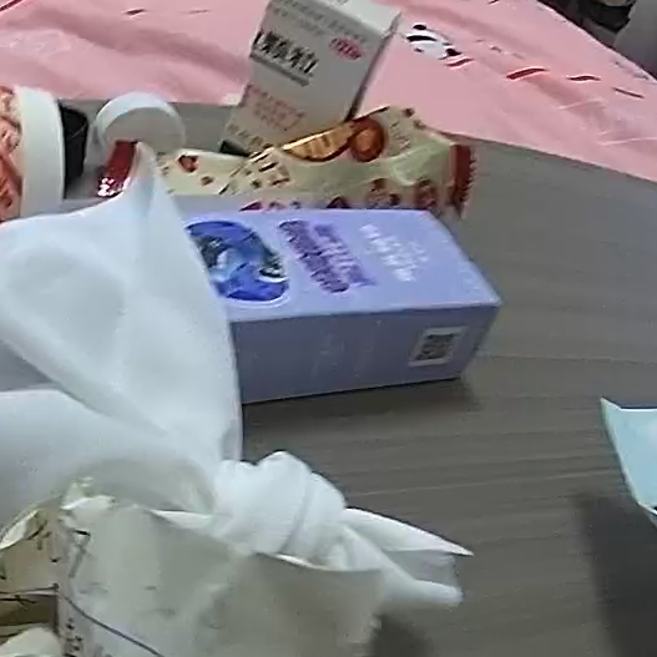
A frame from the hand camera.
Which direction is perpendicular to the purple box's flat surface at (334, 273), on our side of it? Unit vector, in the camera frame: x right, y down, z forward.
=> x=0.31, y=-0.71, z=-0.63
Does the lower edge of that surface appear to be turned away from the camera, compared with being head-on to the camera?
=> No.
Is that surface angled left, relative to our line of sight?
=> No.
